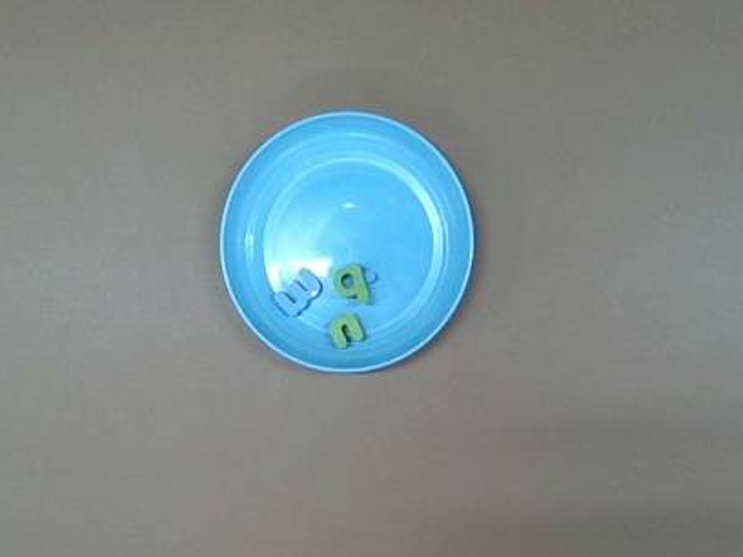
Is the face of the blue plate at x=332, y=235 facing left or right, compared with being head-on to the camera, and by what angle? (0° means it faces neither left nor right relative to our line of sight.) Left by 4 degrees.
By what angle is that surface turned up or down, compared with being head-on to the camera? Up by 8 degrees.
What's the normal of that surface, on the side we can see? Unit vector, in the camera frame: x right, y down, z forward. [-0.01, -0.08, -1.00]
